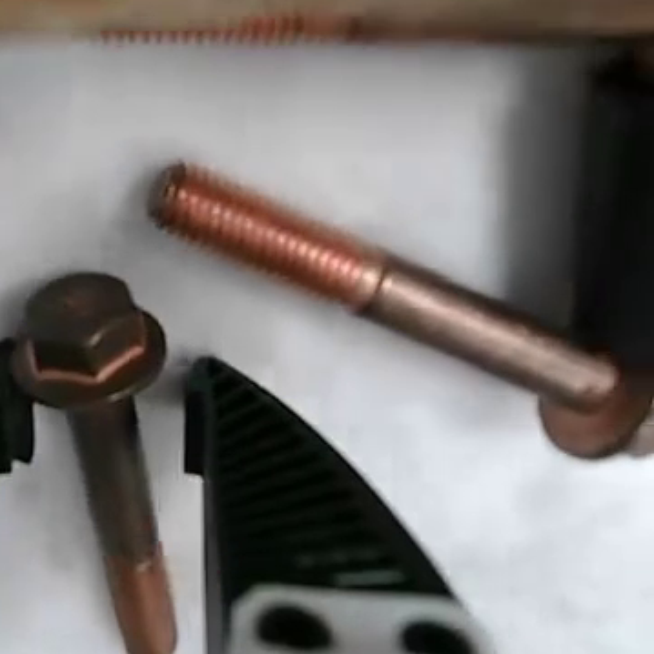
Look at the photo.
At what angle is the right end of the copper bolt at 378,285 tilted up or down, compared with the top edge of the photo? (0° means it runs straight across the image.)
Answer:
26° down
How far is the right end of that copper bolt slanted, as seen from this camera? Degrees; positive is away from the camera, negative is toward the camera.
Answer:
27
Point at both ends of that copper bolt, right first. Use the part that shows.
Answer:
646,415 and 158,180
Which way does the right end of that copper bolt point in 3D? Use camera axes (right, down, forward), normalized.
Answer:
(0.83, 0.40, 0.40)
